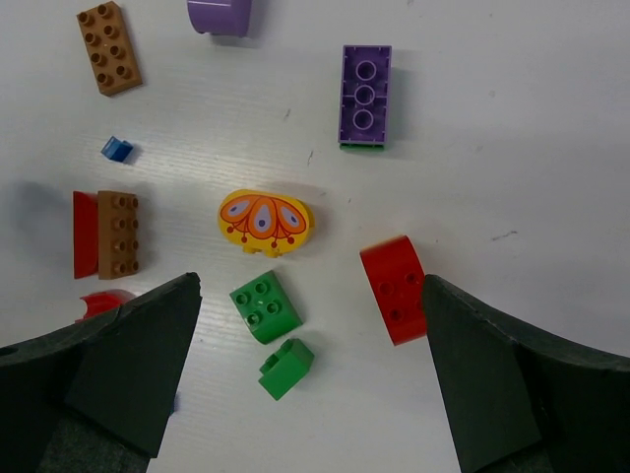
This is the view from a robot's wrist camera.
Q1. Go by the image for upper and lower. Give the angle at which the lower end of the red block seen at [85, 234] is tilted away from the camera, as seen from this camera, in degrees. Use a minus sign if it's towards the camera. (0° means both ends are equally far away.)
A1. 1

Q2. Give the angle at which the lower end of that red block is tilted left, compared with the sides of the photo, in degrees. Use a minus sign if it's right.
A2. -2

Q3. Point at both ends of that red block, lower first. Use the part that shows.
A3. [86, 277] and [84, 191]

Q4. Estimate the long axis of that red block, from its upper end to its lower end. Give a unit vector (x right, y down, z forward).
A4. (0.01, 1.00, 0.03)

